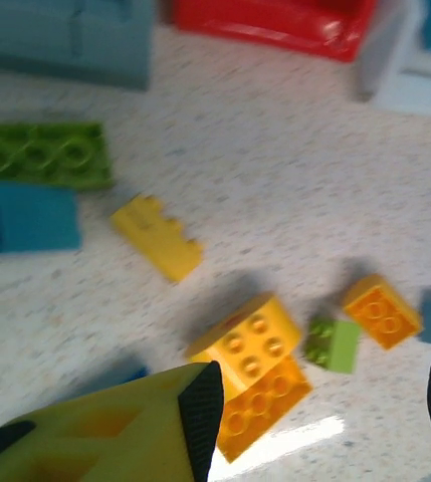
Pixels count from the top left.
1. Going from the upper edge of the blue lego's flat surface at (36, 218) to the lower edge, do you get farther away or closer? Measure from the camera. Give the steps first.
Normal (right, down, forward): x=0.86, y=-0.13, z=-0.50
Result: closer
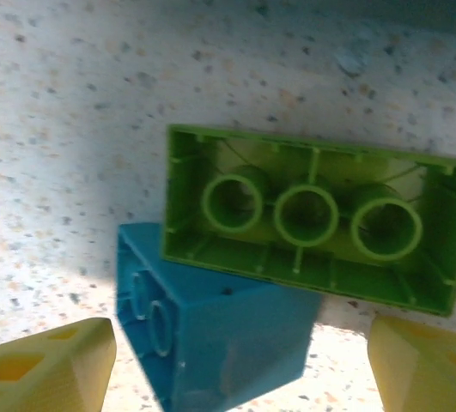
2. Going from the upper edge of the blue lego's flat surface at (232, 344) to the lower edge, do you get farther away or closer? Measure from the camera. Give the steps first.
Normal (right, down, forward): x=0.49, y=0.29, z=-0.82
Result: farther away
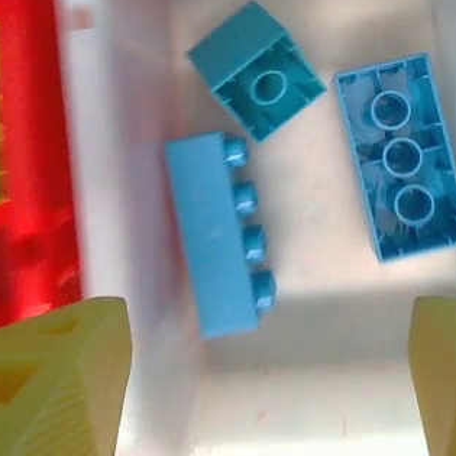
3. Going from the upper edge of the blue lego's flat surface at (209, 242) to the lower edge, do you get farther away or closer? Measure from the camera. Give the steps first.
Normal (right, down, forward): x=-0.15, y=0.13, z=-0.98
Result: farther away
